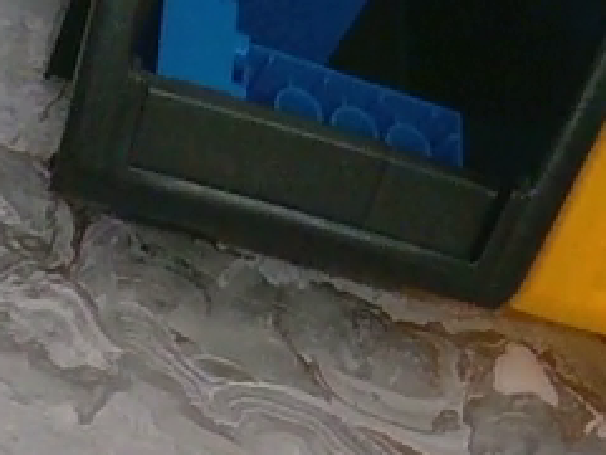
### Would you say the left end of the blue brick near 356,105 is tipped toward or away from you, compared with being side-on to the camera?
Toward me

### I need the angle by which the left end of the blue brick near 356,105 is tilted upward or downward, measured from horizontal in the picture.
Upward by 18 deg

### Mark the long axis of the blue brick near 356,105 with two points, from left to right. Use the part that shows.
242,69 and 471,142

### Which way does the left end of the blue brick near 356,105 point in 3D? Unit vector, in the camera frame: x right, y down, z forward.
(-0.90, -0.27, -0.35)

